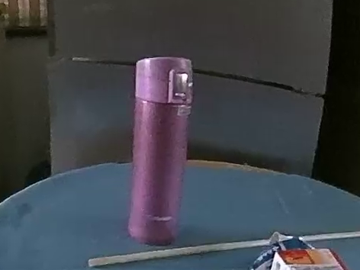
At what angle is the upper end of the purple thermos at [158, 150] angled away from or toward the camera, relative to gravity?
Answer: 1° toward.
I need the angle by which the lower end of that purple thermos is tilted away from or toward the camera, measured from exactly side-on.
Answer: 18° away.
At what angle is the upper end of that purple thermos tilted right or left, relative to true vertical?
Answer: 1° left.
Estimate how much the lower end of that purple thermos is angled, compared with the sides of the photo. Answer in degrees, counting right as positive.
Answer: -4
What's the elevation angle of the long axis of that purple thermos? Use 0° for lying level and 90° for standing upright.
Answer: 89°.
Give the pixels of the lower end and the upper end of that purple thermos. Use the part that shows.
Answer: [149, 245] and [162, 55]
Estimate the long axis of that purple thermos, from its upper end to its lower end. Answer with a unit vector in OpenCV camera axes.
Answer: (-0.11, 0.96, 0.26)
